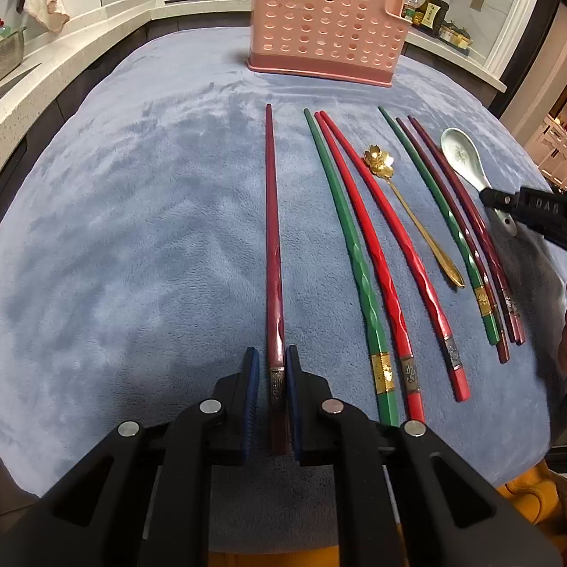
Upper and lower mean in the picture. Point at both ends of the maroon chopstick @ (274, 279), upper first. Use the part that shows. (268, 104) and (278, 455)
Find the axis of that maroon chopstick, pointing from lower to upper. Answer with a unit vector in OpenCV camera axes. x=-0.04, y=-0.92, z=0.38
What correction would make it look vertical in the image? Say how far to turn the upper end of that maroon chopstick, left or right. Turn it right by 2°.
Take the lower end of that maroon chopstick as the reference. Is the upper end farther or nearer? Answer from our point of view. Farther.
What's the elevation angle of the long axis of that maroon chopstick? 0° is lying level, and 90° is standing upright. 0°.
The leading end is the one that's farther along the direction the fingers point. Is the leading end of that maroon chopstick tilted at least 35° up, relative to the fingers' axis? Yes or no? Yes.
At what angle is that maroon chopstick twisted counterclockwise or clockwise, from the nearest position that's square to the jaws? Counterclockwise by 2°.
